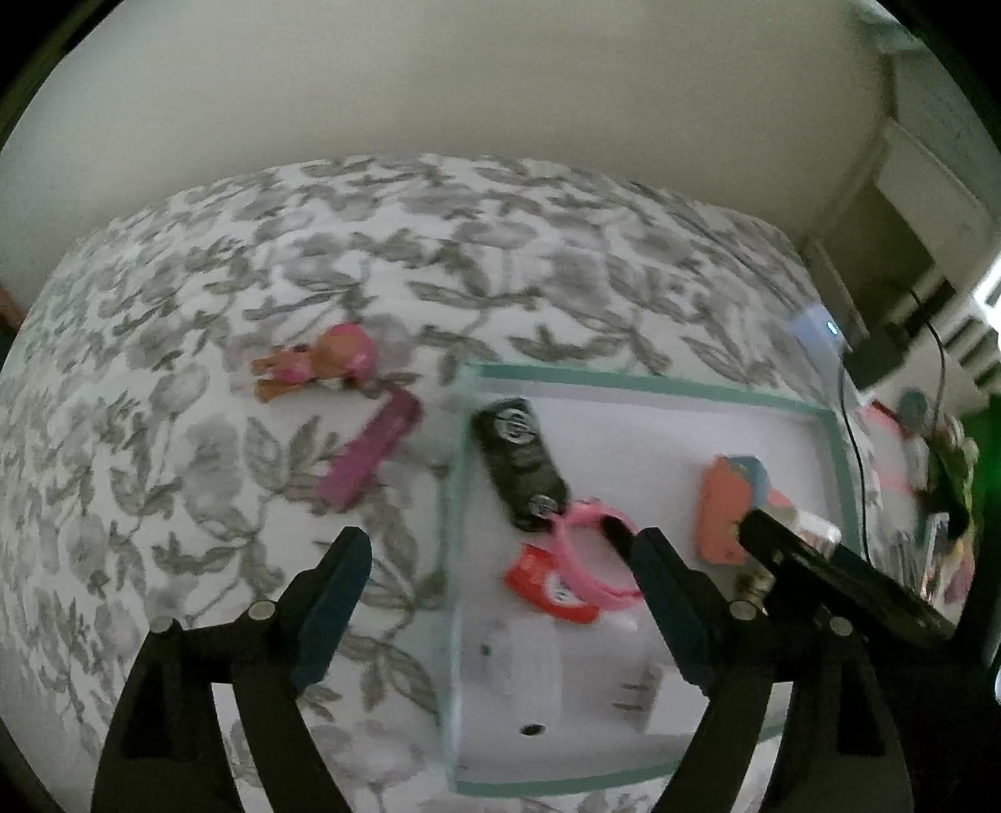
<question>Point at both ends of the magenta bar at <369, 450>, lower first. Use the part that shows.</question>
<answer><326, 506> and <415, 395></answer>
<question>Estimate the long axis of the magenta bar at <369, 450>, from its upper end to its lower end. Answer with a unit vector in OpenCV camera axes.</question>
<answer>[-0.55, 0.73, -0.40]</answer>
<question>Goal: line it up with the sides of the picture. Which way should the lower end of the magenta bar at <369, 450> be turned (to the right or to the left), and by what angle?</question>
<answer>turn it 39 degrees right</answer>
